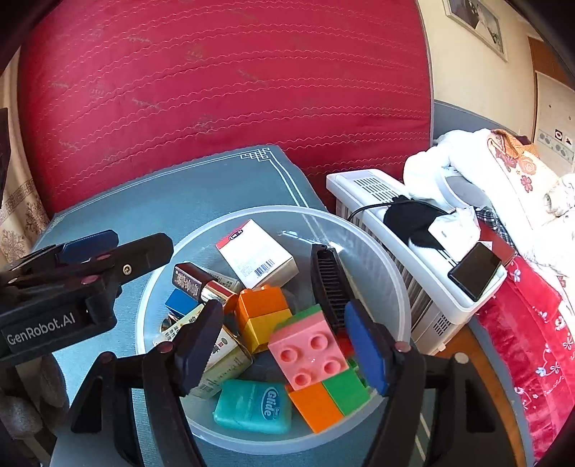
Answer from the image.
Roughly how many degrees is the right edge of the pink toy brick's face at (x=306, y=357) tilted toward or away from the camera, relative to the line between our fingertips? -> Toward by 6°
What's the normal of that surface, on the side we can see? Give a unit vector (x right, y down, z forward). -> (-0.09, -0.19, -0.98)
